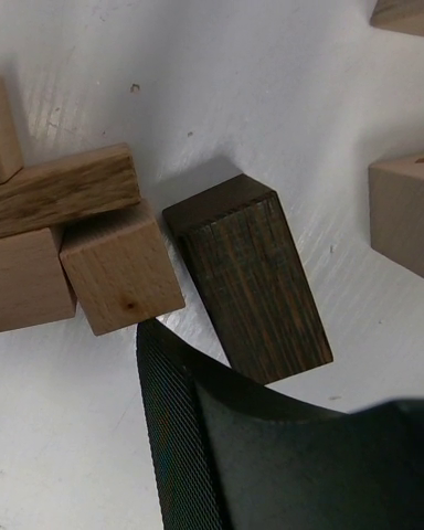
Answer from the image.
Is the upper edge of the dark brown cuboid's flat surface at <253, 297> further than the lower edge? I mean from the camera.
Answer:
nope
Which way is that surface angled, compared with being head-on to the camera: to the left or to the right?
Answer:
right
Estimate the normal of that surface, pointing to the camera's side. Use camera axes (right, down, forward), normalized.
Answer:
x=0.27, y=0.32, z=-0.91
